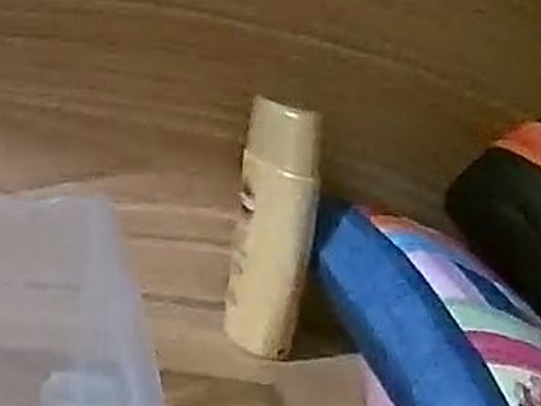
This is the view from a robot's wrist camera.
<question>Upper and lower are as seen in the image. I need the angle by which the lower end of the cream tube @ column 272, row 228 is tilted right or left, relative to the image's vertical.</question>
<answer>7° left</answer>
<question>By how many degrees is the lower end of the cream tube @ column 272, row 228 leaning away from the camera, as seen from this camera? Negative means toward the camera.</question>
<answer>17</answer>
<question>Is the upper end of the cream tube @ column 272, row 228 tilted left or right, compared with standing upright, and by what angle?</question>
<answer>1° left</answer>
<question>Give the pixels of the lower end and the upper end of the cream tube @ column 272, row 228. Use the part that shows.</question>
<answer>column 253, row 354 and column 284, row 103</answer>
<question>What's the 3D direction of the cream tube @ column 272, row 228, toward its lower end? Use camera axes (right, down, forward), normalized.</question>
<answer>(-0.18, 0.95, 0.25)</answer>
